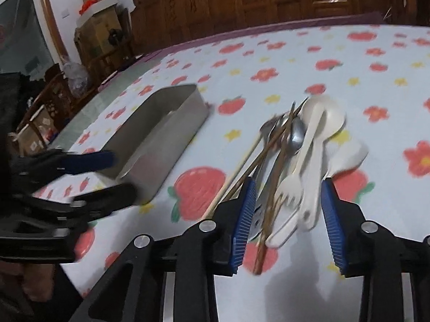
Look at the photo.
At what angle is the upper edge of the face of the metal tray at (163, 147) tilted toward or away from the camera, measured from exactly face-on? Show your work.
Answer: Normal (right, down, forward): x=0.81, y=0.08, z=-0.58
Result: Toward by 5°
